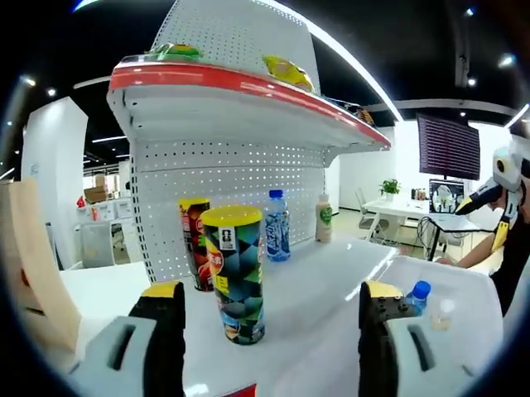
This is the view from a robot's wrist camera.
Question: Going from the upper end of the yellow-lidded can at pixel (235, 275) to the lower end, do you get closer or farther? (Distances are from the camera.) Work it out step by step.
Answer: Ends: lower (245, 344); upper (230, 205)
Axis, upper to lower (right, down, forward): (0.01, 0.99, 0.13)
Result: farther

